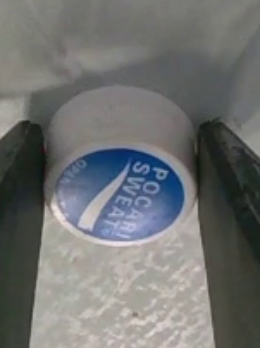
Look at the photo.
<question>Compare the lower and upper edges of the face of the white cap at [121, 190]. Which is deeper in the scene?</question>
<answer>The lower edge</answer>
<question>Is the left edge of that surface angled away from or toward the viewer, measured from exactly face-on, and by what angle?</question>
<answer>0 degrees</answer>
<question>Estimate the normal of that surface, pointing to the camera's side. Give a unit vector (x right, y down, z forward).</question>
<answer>[0.02, 0.65, -0.76]</answer>
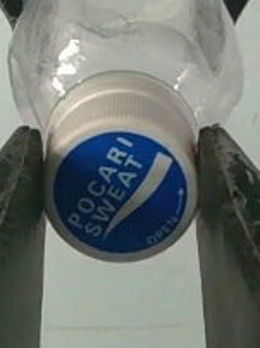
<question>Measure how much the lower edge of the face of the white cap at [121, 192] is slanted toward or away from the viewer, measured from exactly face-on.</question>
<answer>24 degrees away from the viewer</answer>
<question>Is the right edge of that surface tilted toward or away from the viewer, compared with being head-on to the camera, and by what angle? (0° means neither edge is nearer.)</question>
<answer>2 degrees away from the viewer</answer>
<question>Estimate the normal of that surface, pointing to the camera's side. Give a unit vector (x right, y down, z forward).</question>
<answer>[0.04, 0.38, -0.92]</answer>
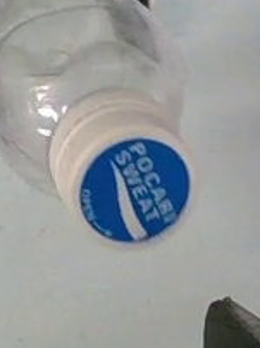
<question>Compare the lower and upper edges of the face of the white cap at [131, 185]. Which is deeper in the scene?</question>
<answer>The lower edge</answer>
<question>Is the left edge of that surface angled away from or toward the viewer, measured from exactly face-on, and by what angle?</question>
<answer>12 degrees toward the viewer</answer>
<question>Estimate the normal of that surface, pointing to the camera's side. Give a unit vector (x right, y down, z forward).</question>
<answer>[0.20, 0.29, -0.94]</answer>
